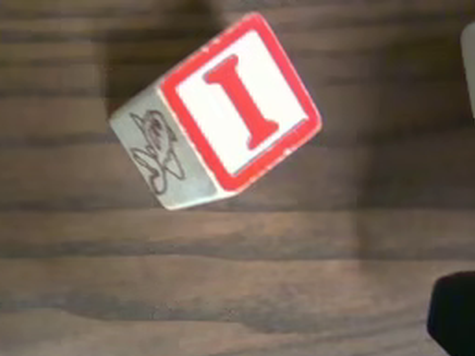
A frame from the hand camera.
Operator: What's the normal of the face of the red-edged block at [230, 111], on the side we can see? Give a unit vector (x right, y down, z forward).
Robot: [0.51, -0.13, -0.85]
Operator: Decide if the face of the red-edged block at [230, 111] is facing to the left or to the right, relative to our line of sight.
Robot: To the right
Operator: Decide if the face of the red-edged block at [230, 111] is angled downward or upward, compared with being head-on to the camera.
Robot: Upward
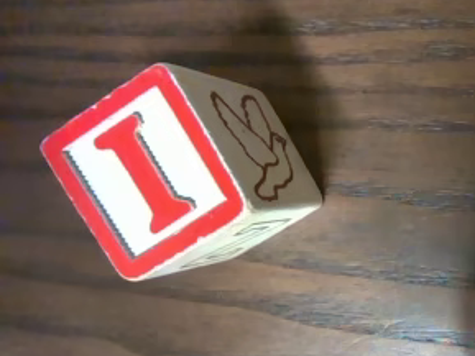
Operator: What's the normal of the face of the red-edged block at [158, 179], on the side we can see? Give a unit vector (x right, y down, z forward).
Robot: [-0.54, 0.01, -0.84]
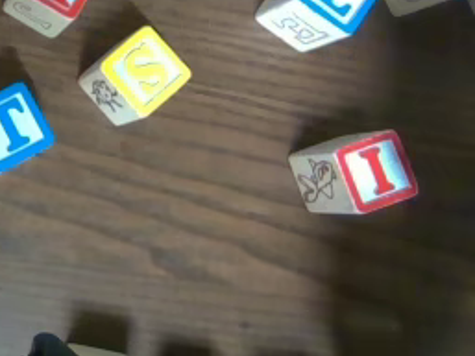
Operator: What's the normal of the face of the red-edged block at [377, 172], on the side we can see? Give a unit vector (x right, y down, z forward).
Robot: [0.52, -0.04, -0.85]
